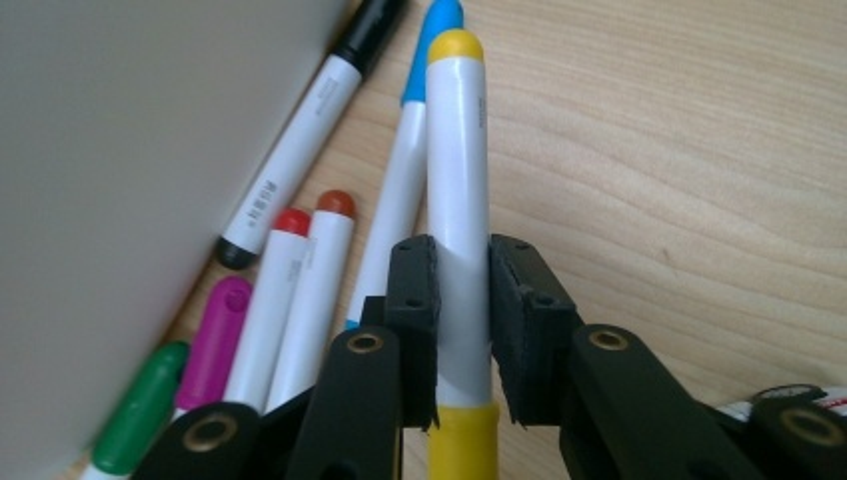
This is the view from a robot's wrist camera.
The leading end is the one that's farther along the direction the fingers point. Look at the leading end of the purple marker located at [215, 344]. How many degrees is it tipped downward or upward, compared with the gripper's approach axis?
Upward by 62°.
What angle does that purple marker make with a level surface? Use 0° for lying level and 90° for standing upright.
1°.
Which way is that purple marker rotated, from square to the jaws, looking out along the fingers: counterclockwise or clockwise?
Clockwise.
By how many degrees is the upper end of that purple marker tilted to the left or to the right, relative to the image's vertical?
To the right by 18°.
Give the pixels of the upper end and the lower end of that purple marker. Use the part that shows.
[237, 276] and [190, 419]
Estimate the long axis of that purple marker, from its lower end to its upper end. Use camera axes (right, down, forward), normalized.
(0.25, -0.95, 0.18)
